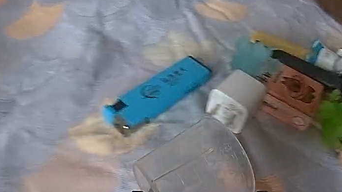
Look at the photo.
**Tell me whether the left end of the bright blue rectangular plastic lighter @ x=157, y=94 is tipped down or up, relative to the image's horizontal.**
Down

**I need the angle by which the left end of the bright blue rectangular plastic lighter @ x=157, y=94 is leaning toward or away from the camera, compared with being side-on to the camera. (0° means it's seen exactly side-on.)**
31° toward the camera

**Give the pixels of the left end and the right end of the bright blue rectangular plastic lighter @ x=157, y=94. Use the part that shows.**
x=108, y=126 and x=206, y=63

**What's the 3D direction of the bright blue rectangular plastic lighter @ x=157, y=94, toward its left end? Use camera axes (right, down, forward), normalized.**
(-0.71, 0.47, -0.53)

